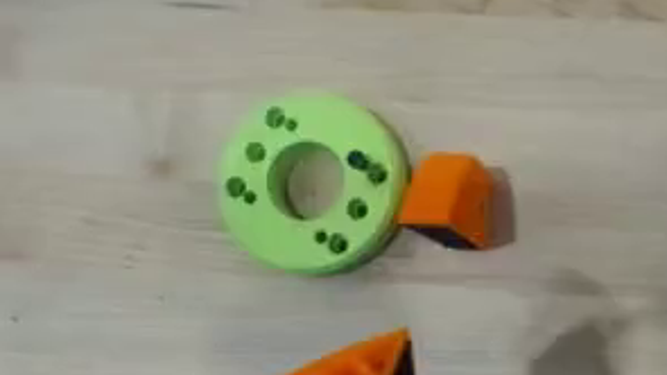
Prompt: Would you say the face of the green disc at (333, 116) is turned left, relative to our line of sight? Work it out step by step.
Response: Normal (right, down, forward): x=-0.34, y=-0.18, z=-0.92
Result: Yes

